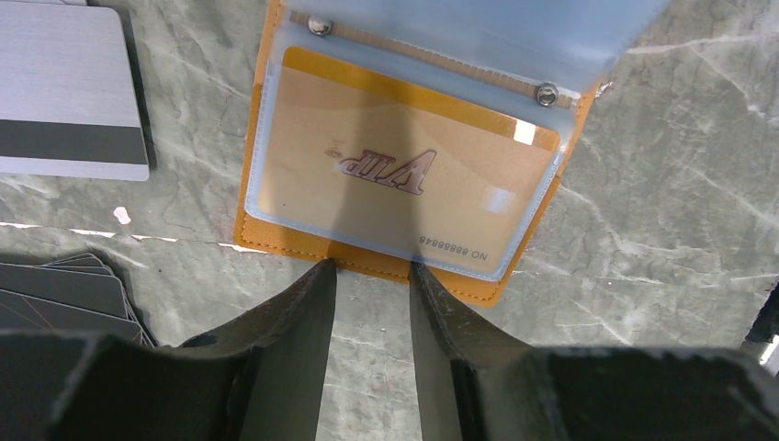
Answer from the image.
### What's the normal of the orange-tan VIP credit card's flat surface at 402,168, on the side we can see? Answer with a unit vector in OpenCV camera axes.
[-0.01, 0.46, -0.89]

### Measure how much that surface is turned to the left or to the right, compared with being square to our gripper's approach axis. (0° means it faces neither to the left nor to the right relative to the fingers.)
left by 1 deg

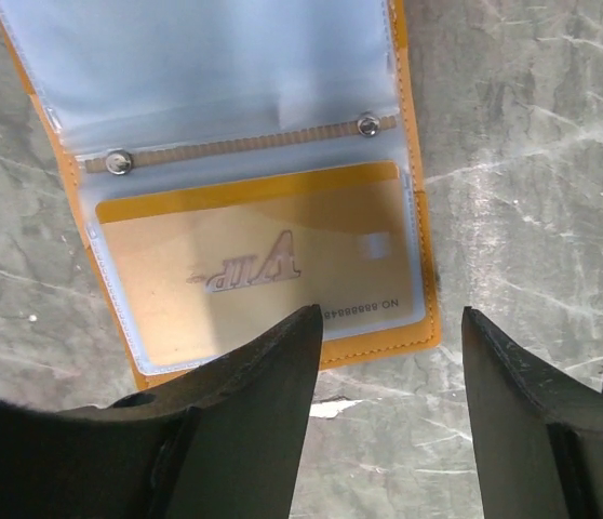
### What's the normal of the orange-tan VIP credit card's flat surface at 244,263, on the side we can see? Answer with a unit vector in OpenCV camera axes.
[-0.03, 0.30, -0.95]

